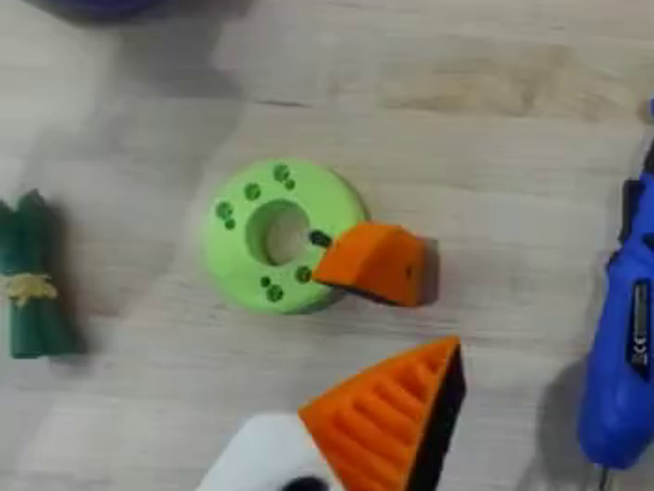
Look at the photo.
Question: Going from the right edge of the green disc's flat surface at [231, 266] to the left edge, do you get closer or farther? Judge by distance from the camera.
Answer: Farther

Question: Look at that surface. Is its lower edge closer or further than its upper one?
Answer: Closer

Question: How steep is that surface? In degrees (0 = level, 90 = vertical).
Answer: 0 deg

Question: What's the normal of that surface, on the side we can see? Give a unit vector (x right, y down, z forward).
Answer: (-0.42, -0.20, -0.89)

